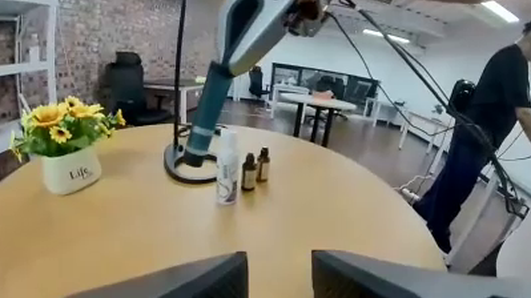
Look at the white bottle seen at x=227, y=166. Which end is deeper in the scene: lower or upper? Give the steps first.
Ends: upper x=228, y=129; lower x=227, y=204
Axis, lower to upper (right, down, forward): x=0.08, y=-0.96, z=-0.28
Result: lower
